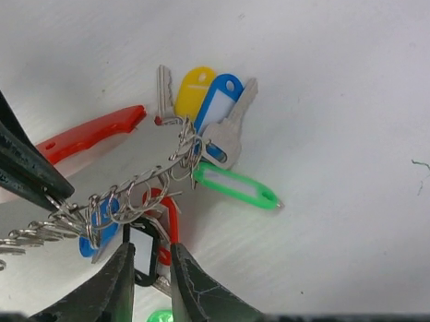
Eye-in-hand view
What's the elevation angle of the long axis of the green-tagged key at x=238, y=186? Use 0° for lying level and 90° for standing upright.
19 degrees
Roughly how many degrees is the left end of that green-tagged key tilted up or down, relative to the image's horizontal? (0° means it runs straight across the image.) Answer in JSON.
{"direction": "up", "degrees": 23}
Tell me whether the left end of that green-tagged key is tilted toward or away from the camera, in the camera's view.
toward
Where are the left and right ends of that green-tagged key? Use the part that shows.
x=196, y=168 and x=281, y=205
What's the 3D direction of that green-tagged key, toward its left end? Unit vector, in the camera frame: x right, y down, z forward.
x=-0.90, y=-0.40, z=-0.19
